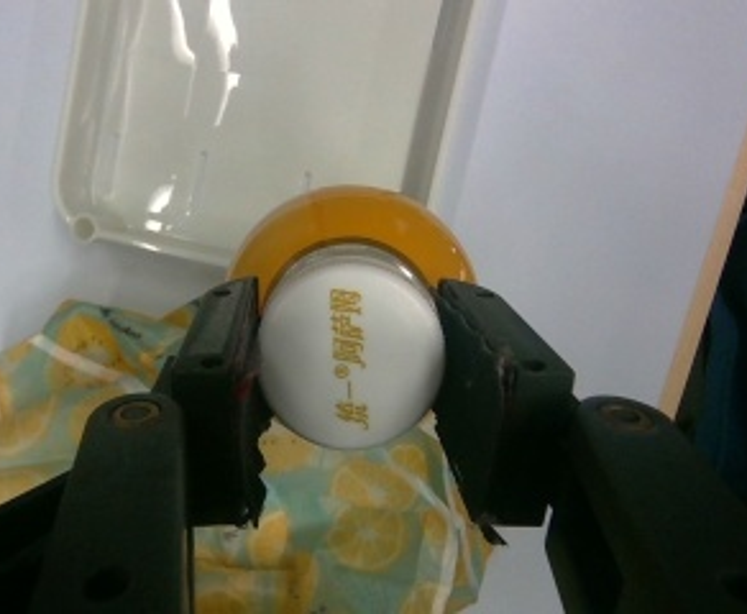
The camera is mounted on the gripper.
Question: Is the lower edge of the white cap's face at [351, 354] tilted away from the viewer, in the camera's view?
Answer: yes

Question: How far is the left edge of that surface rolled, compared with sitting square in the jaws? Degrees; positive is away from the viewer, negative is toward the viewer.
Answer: 5

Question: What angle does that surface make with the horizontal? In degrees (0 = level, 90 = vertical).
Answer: 5°

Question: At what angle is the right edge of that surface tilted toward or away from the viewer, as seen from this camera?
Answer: away by 1°

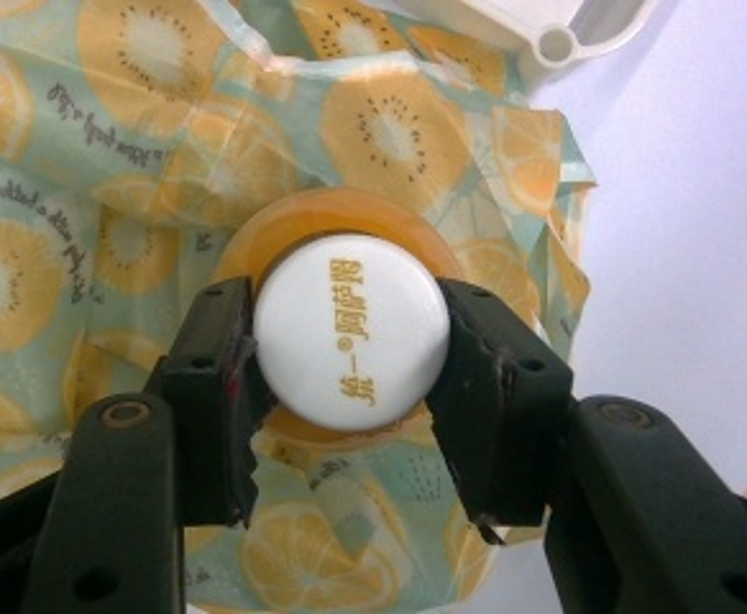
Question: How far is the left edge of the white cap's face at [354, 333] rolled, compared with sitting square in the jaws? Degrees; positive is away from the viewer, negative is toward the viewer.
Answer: 3

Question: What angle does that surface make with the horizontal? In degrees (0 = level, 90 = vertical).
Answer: 4°

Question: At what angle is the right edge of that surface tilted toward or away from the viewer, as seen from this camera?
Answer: away by 3°

